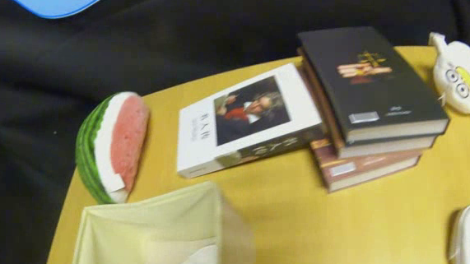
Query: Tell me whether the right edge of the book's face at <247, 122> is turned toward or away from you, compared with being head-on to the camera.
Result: Toward me.
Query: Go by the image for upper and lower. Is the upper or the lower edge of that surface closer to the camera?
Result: The lower edge.
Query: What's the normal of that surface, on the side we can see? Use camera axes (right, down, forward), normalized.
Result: [-0.48, -0.56, -0.68]
